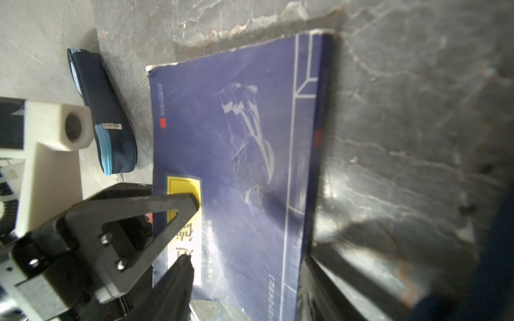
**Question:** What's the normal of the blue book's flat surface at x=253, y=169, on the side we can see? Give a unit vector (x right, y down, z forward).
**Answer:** [-0.59, 0.24, -0.77]

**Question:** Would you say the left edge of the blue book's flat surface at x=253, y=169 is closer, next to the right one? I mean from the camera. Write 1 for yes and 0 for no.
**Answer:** 0

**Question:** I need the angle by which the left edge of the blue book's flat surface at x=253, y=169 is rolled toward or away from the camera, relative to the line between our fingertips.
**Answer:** away from the camera by 40°

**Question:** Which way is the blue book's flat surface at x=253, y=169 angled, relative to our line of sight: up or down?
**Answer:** down

